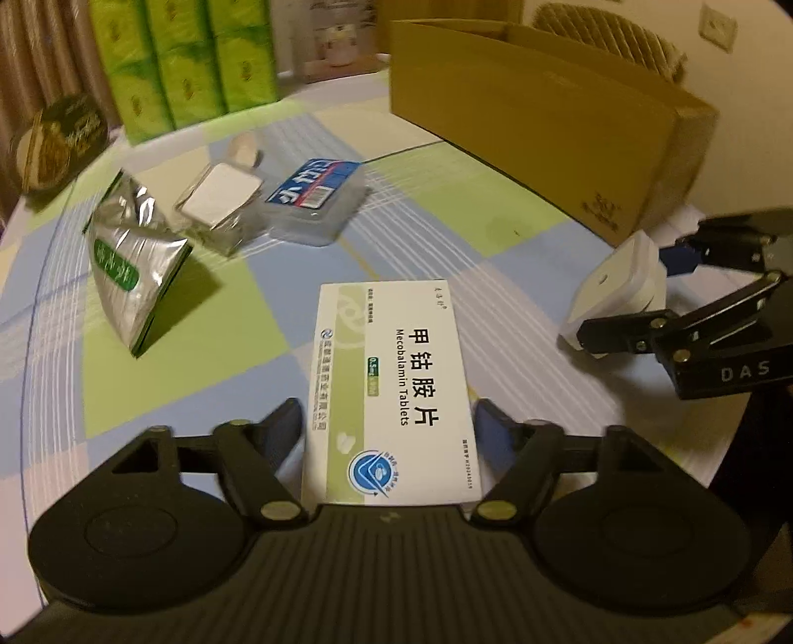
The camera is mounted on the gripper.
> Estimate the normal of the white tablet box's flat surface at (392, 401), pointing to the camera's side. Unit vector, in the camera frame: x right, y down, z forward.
(0.01, -0.63, -0.78)
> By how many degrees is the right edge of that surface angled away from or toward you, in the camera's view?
0 deg.
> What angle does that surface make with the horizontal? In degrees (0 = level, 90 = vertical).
2 deg.
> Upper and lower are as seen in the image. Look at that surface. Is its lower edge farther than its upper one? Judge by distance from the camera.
No.
